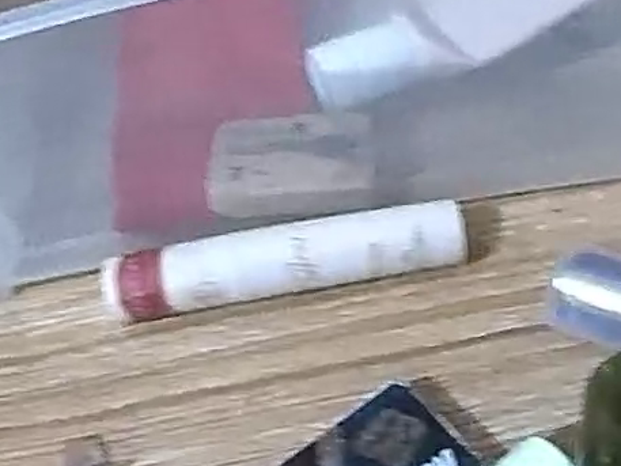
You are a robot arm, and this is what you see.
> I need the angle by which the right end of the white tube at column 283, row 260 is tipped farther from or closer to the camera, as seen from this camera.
4 deg closer to the camera
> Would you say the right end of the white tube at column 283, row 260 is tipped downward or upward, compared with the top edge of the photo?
upward
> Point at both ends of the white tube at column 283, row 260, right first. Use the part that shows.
column 466, row 229 and column 102, row 296
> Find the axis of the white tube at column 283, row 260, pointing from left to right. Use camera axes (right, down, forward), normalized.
[0.99, -0.16, -0.04]
